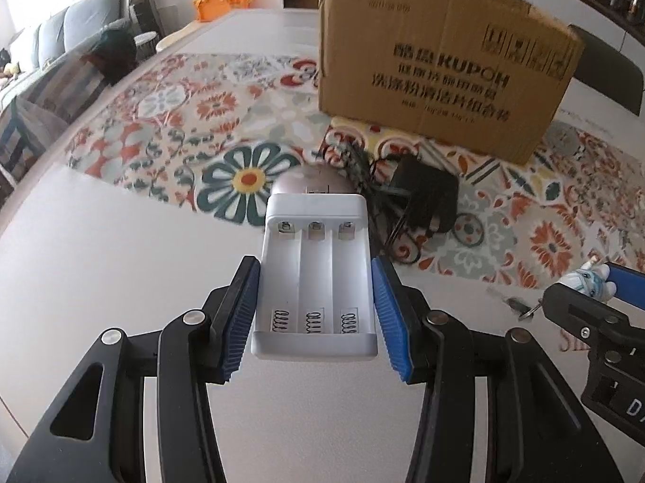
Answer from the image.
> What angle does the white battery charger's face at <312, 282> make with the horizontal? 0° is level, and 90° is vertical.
5 degrees
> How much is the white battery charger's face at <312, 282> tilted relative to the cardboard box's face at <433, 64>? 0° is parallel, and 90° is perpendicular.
89 degrees
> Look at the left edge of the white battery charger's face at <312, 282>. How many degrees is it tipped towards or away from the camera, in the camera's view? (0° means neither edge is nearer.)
1 degree towards the camera
